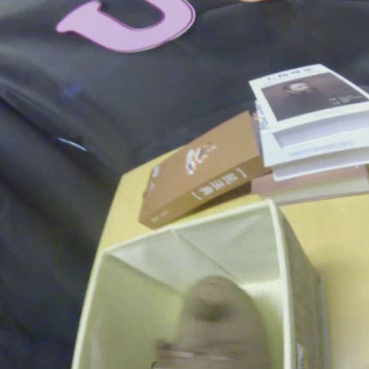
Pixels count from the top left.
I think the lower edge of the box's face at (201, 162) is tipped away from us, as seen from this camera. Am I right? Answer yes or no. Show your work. Normal (right, down, forward): (-0.70, -0.56, -0.44)
Result: no
